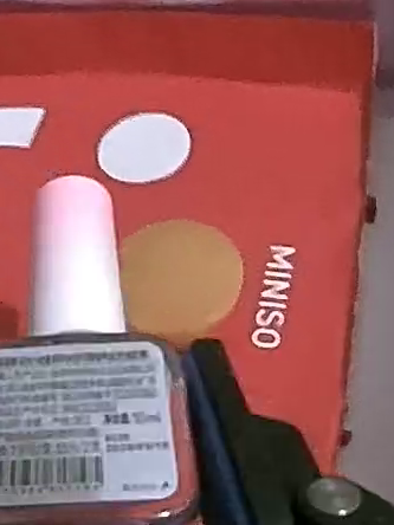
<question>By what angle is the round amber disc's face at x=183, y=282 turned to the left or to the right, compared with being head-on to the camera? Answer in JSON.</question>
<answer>{"direction": "left", "degrees": 5}</answer>
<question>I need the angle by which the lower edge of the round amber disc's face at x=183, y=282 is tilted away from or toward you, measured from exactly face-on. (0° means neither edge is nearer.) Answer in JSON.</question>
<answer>{"direction": "toward", "degrees": 34}</answer>
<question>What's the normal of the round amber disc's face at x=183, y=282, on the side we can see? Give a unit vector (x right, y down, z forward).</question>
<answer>x=-0.06, y=-0.58, z=-0.81</answer>
